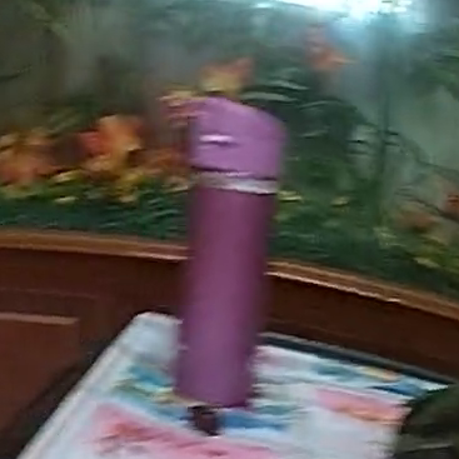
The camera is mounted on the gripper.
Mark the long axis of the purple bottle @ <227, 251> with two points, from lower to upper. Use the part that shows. <211, 405> and <237, 99>
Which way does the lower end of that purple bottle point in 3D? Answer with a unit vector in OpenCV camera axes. x=-0.11, y=0.99, z=0.13
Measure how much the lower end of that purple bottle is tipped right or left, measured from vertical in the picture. left by 5°
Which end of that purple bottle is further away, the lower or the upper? the lower end
